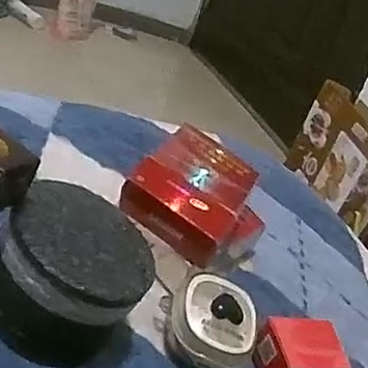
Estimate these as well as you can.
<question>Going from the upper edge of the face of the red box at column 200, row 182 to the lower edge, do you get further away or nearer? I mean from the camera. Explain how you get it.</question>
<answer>Normal (right, down, forward): x=0.41, y=-0.73, z=-0.55
Result: Nearer.</answer>
